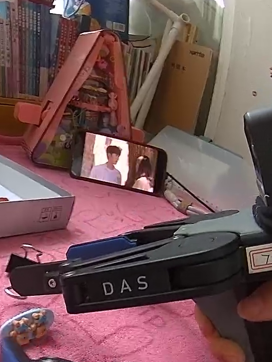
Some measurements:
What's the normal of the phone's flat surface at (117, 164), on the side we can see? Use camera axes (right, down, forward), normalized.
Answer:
[0.38, -0.03, -0.92]
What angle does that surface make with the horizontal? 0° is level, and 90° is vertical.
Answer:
70°
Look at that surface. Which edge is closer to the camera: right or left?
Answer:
Left
